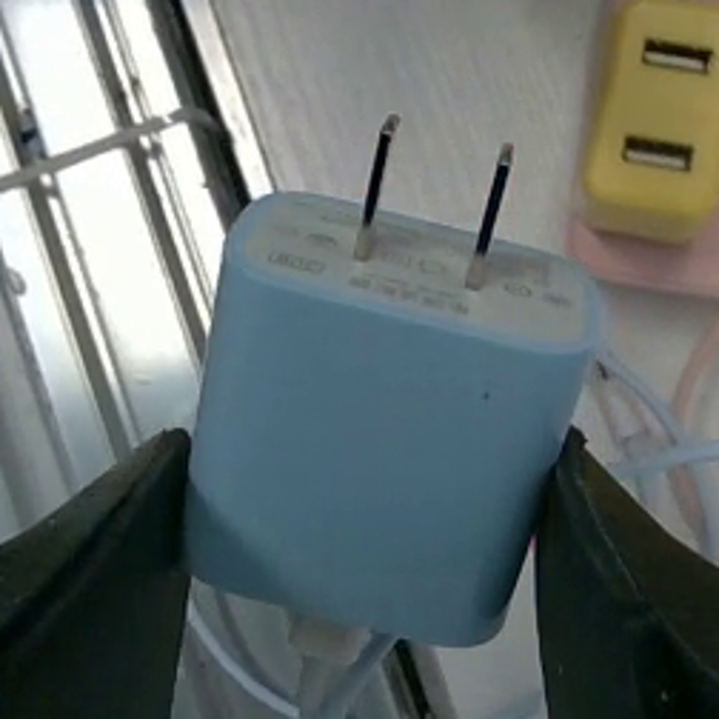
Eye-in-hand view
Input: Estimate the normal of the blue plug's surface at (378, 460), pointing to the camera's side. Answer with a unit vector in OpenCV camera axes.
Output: (-0.12, 0.38, -0.92)
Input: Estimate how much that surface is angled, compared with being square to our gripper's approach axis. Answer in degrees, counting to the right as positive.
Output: -5
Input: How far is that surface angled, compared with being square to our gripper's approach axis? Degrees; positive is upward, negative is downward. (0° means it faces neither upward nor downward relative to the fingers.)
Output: 30
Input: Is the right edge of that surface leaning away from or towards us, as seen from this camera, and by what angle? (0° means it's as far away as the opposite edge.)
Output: Towards us by 7°
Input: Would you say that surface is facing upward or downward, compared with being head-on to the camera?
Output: Downward
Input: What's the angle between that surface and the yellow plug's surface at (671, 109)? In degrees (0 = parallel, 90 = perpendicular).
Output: 22°
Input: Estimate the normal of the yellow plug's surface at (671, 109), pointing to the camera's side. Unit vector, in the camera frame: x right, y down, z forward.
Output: (-0.17, 0.01, -0.98)
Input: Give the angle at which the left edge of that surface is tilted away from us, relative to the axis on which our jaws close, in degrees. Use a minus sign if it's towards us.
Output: 7
